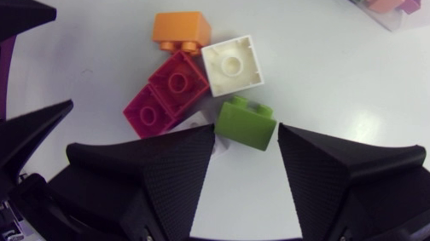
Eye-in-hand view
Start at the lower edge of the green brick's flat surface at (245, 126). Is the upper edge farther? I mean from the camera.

No

